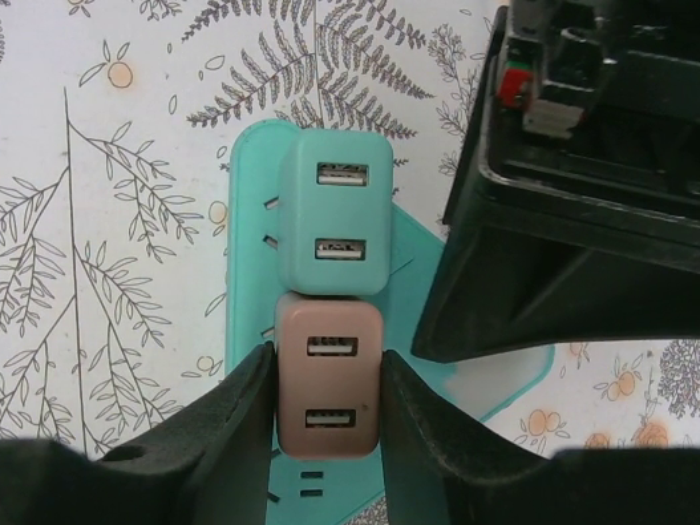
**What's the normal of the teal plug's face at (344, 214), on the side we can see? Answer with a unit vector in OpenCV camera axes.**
x=0.13, y=-0.12, z=-0.98

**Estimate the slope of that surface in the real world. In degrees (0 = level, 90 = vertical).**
17°

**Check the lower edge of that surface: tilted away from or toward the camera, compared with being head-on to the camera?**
toward

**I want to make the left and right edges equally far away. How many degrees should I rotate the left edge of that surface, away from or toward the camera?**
turn it 7° away from the camera

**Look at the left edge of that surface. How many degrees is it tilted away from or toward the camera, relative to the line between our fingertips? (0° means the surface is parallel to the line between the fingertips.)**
6° toward

